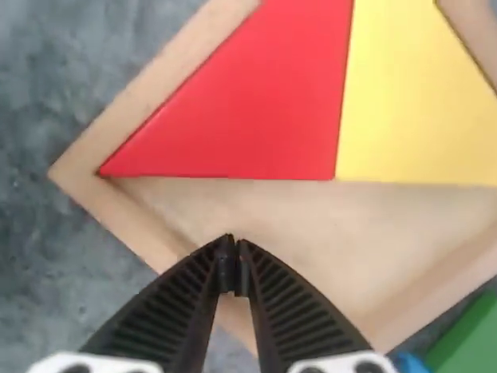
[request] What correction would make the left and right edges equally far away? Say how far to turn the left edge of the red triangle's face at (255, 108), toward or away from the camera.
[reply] turn it 3 deg away from the camera
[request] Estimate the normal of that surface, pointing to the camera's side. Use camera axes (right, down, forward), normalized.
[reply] [0.03, 0.27, -0.96]
